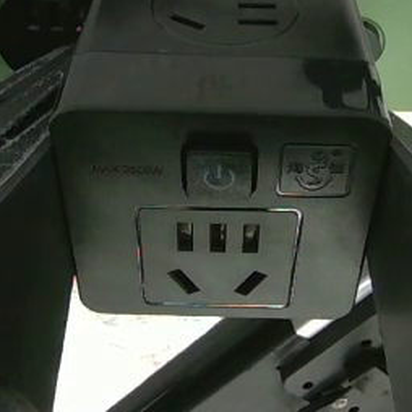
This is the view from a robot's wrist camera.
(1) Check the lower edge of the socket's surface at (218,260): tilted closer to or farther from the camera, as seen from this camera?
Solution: Farther.
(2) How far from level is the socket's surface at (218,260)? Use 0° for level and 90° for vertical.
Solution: 8°.
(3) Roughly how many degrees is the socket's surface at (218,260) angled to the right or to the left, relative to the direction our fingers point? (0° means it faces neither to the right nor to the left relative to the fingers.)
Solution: 0°.
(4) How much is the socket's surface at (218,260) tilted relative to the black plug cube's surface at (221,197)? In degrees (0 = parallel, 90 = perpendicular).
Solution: 1°.
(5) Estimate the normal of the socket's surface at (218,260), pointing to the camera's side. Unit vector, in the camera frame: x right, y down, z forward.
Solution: x=-0.01, y=0.72, z=-0.70
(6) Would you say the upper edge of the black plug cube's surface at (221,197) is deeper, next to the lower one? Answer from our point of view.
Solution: No.
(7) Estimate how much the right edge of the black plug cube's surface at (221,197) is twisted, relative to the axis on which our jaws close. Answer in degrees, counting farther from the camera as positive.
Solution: 0
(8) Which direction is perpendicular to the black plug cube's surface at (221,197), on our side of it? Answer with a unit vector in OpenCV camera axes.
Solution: x=-0.02, y=0.71, z=-0.71
